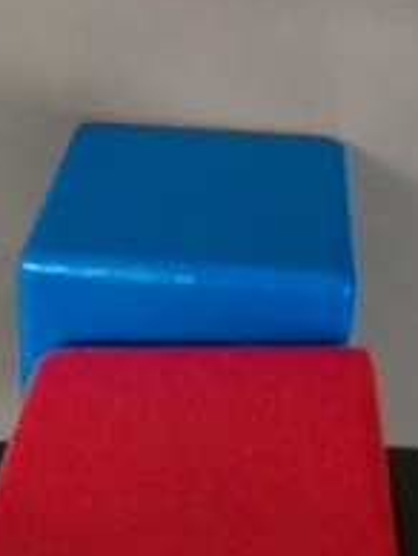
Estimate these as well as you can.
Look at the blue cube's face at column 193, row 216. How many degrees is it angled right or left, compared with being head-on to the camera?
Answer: 3 degrees right
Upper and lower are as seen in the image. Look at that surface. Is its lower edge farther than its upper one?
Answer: no
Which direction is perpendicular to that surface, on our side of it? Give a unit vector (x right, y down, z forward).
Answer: [0.03, -0.82, -0.57]
